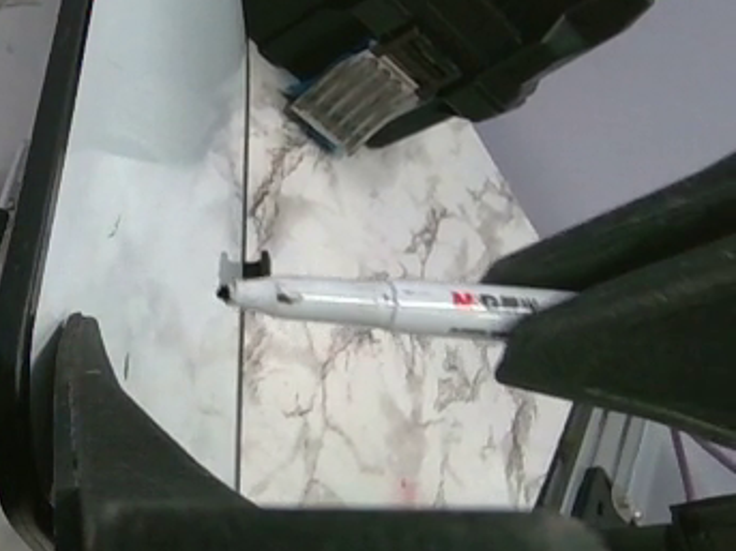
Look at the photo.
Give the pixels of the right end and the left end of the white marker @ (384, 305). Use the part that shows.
(573, 318) and (219, 294)
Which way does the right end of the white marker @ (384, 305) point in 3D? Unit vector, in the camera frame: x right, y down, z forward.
[0.97, 0.06, 0.22]
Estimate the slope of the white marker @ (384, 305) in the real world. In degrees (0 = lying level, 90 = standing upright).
42°
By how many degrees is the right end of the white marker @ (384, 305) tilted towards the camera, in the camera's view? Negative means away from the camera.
-14
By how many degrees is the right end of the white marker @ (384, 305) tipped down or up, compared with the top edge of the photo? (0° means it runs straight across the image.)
down by 4°
